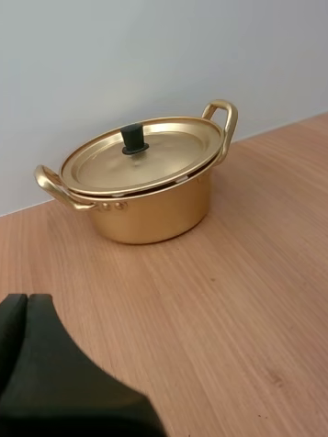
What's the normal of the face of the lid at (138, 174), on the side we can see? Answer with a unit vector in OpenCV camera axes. (-0.18, -0.81, -0.55)
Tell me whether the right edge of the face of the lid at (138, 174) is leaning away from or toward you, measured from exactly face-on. toward me
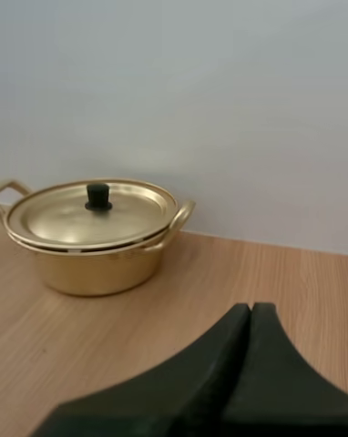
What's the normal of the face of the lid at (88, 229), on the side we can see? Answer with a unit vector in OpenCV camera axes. (-0.03, -0.88, -0.47)
